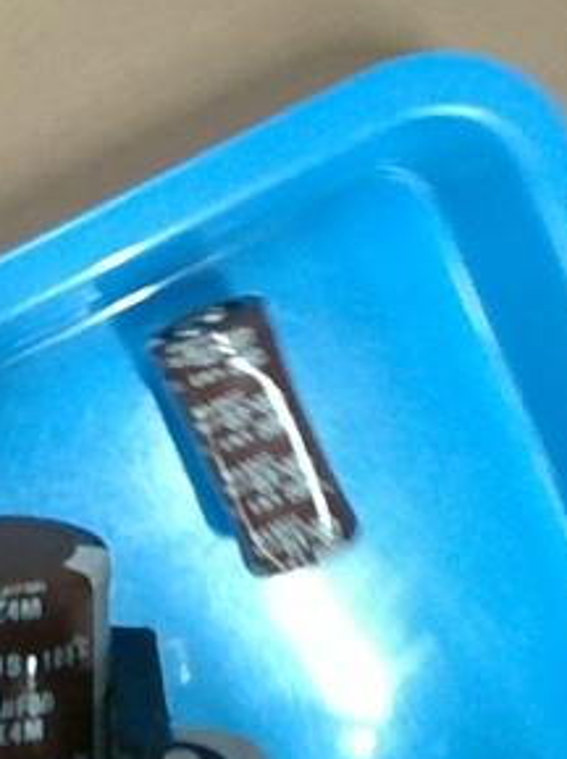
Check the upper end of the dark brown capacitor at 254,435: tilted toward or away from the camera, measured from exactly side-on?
Toward the camera.
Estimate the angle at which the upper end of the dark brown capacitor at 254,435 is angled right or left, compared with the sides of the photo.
25 deg left.
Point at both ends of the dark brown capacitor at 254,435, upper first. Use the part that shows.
196,313 and 313,562
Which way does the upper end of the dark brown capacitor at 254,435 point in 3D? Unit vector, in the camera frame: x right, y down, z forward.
x=-0.39, y=-0.88, z=-0.27
